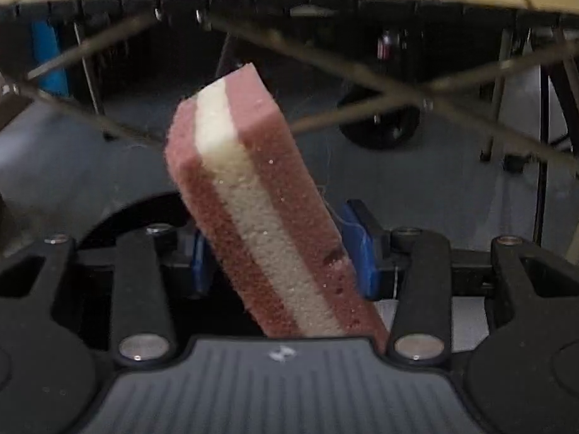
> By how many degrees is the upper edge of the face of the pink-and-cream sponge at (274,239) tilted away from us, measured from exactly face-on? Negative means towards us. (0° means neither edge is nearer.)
-29
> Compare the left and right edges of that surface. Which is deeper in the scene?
right
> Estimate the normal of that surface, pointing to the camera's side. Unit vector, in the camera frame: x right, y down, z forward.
x=0.16, y=0.43, z=-0.89
